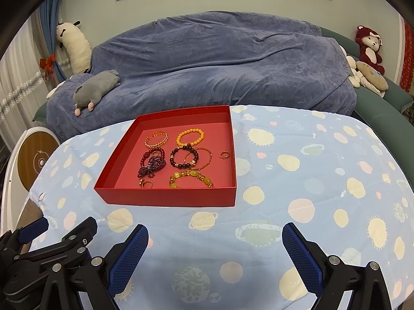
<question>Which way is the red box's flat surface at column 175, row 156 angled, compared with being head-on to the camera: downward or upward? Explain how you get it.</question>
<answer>Normal (right, down, forward): x=-0.11, y=-0.73, z=-0.67
Result: up</answer>
